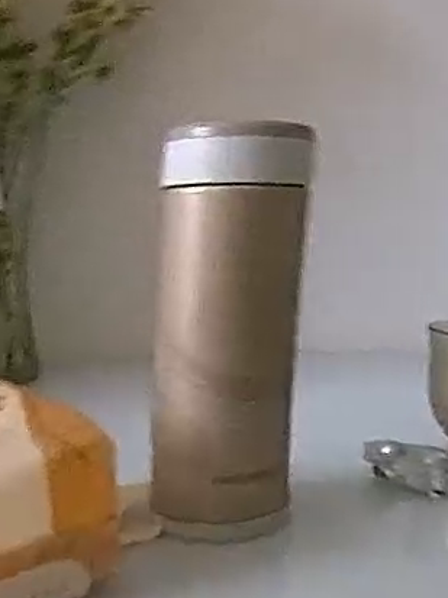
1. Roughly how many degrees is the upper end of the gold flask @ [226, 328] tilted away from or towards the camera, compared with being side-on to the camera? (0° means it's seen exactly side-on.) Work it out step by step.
Ends: upper [239, 121]; lower [225, 540]
Axis, lower to upper (right, down, forward): x=0.00, y=-1.00, z=-0.07
Result: 7° towards
